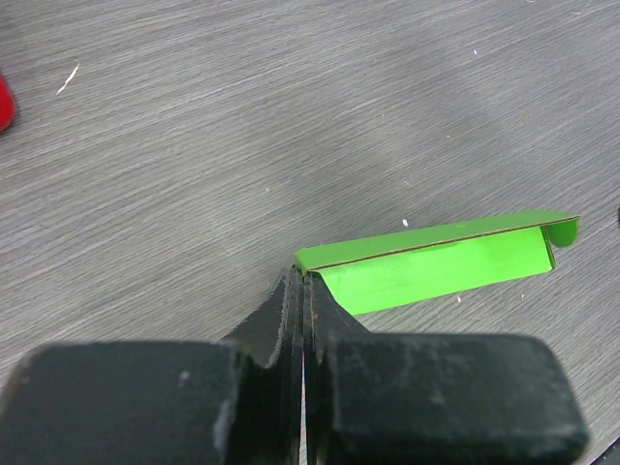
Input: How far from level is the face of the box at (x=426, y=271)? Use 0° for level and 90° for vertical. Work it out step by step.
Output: Normal (right, down, forward): x=0.23, y=-0.02, z=-0.97
Up: x=0.19, y=-0.28, z=-0.94
Result: 15 deg
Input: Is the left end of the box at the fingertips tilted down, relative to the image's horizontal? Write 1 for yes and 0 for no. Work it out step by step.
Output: Ends: left (x=298, y=286); right (x=584, y=234)
Result: 1
